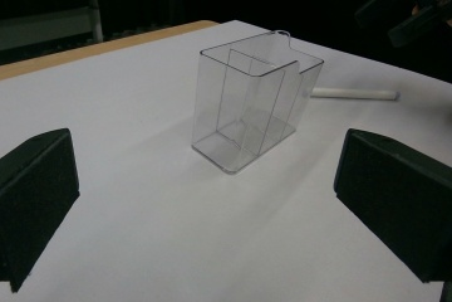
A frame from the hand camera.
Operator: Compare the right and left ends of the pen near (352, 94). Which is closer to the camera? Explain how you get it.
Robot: Ends: right (399, 96); left (311, 92)
Axis, left to right (right, down, forward): [0.97, 0.02, 0.24]
Result: left
